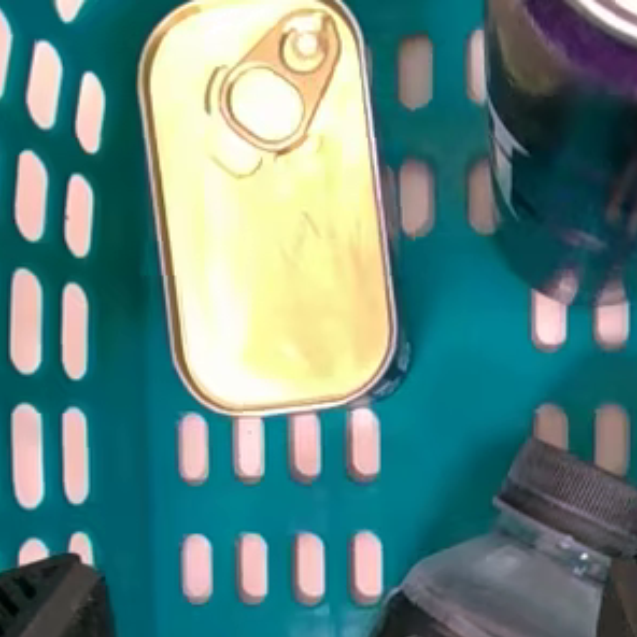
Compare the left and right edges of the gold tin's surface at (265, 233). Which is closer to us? Right
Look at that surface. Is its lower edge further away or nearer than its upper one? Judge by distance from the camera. Nearer
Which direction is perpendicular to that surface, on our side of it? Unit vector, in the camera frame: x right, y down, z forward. [-0.18, -0.15, -0.97]
